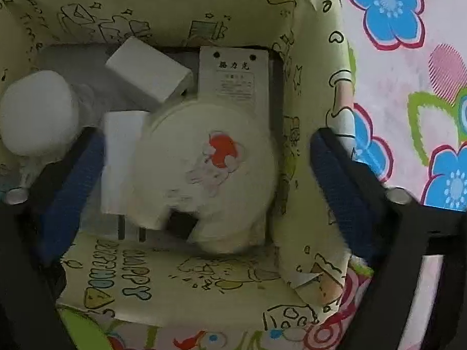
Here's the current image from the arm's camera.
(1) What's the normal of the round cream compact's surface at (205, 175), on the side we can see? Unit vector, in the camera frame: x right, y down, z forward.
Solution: [0.12, -0.01, -0.99]
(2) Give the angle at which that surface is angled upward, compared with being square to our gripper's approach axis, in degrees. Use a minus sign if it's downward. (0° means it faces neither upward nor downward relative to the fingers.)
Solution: 38
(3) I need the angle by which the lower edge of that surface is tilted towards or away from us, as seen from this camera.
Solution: 0 degrees
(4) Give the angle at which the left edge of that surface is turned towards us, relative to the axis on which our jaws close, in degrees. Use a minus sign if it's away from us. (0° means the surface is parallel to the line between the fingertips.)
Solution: 2
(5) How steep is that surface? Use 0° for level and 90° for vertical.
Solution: 3 degrees
